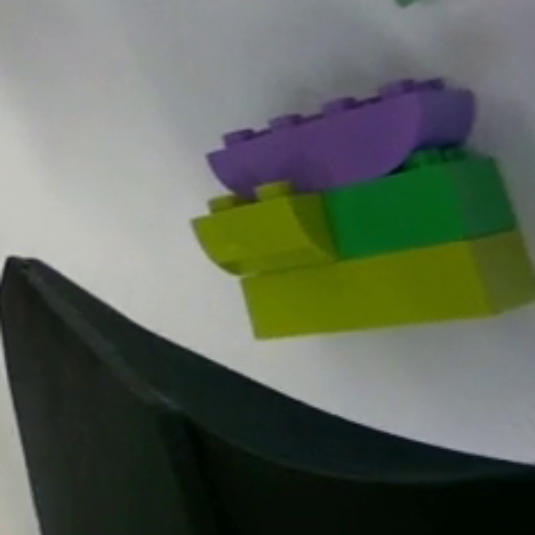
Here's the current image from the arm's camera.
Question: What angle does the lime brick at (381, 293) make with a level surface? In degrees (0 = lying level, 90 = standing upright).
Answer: 2°

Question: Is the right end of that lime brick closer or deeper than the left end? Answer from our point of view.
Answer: closer

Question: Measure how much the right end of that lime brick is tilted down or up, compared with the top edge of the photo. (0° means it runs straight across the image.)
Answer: 9° up

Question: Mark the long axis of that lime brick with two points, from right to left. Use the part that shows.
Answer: (534, 270) and (248, 313)

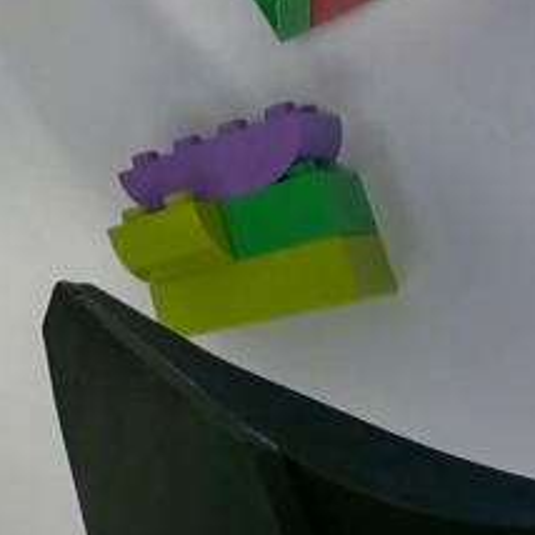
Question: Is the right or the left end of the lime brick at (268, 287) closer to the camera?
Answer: the right end

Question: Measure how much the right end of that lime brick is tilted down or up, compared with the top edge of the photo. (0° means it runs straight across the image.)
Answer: 13° up

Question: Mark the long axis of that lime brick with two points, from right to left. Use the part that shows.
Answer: (388, 261) and (157, 312)

